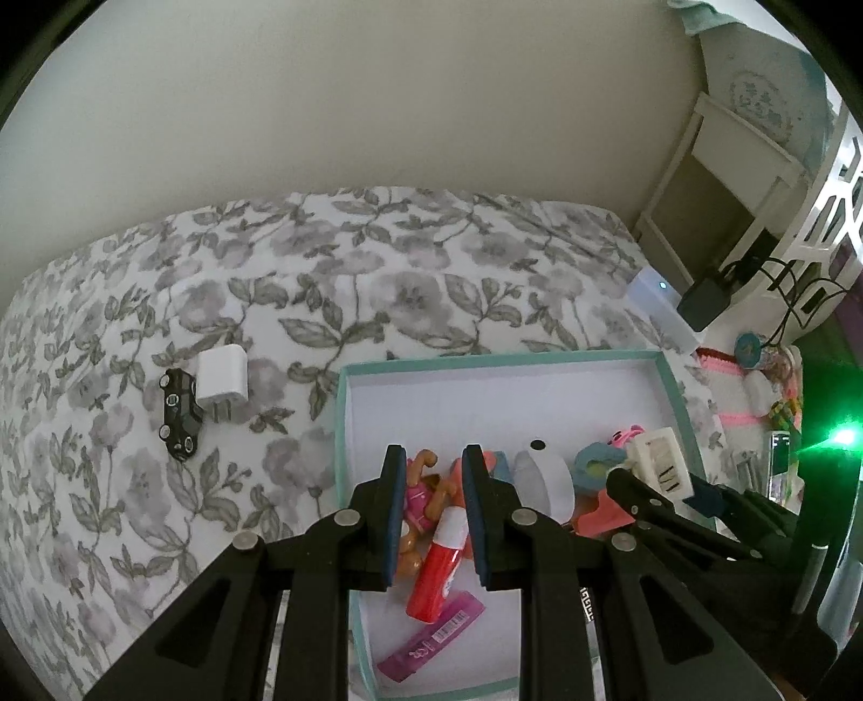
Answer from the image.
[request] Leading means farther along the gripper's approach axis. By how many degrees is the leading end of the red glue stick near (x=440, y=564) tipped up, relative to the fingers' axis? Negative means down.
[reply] 52
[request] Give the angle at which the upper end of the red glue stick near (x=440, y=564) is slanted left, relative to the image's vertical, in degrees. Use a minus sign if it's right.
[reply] -19
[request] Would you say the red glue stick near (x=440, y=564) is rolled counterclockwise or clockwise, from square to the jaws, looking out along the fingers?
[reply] clockwise
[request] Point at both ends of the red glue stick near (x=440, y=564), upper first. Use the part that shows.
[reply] (x=459, y=506) and (x=420, y=621)
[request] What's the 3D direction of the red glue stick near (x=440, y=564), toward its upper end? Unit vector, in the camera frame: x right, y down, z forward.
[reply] [0.29, -0.85, 0.43]
